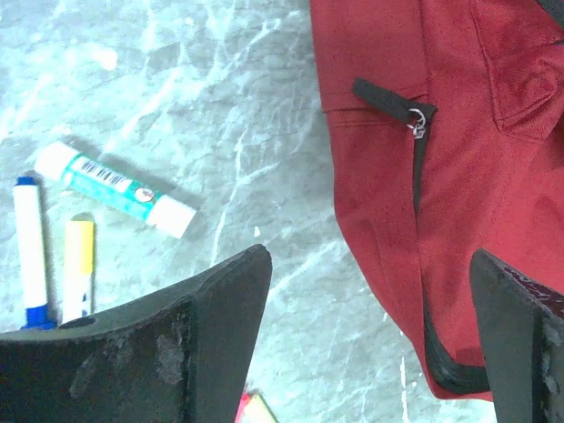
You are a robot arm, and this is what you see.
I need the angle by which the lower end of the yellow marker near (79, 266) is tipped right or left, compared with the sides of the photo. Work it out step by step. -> Ends: lower (79, 321); upper (79, 213)
Result: 0°.
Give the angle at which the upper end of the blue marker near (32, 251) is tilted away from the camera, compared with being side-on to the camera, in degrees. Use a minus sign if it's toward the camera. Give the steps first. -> Ends: upper (26, 176); lower (38, 328)
Axis, lower to upper (right, down, forward): (-0.07, -1.00, -0.02)
Result: -3
